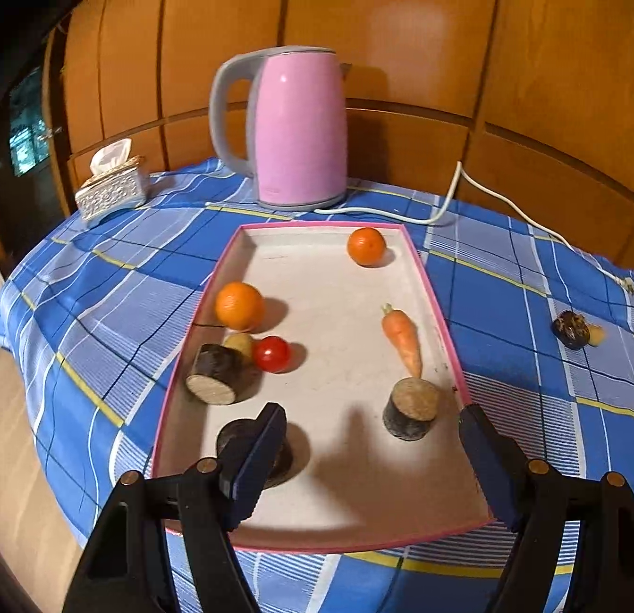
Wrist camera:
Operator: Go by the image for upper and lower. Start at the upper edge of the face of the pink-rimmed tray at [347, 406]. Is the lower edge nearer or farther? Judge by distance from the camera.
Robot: Nearer
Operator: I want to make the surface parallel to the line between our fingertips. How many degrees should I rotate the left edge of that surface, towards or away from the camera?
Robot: Turn it away from the camera by 4°
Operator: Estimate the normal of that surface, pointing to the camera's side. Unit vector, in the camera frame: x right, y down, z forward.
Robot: [-0.04, -0.73, -0.68]
